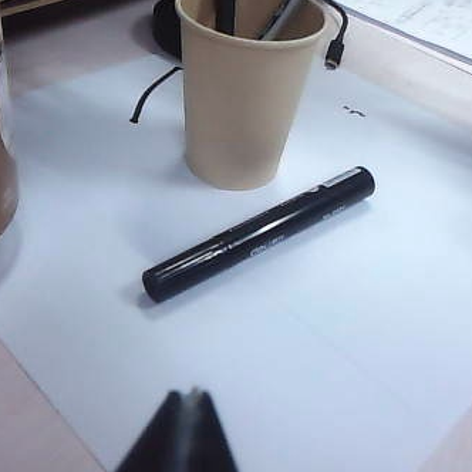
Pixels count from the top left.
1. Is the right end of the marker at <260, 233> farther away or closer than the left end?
farther away
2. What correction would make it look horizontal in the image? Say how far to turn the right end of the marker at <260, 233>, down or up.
turn it down by 26 degrees
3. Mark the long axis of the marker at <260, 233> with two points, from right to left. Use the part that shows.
<372, 178> and <145, 289>
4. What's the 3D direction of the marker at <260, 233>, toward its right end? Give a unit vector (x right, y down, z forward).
[0.78, -0.37, 0.50]
